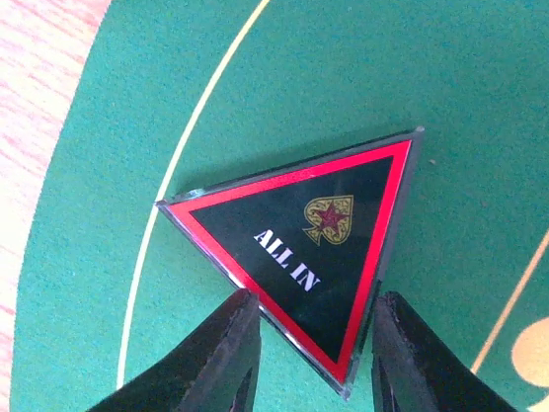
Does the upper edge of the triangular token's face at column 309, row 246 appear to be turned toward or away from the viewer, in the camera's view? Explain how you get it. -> Normal (right, down, forward): [-0.21, 0.11, -0.97]
Result: Toward the viewer.
